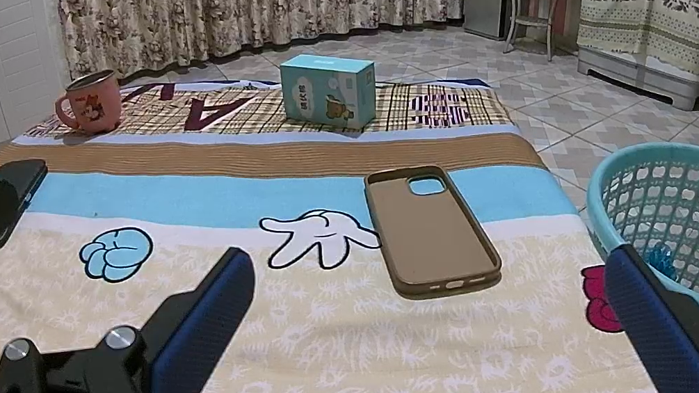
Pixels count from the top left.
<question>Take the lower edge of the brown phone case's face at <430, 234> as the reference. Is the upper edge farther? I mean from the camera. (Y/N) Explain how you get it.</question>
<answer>Normal (right, down, forward): x=-0.05, y=-0.85, z=-0.53
Result: Y</answer>
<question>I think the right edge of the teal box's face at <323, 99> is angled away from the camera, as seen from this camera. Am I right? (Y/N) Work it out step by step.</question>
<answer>Normal (right, down, forward): x=-0.47, y=0.50, z=-0.73
Result: N</answer>
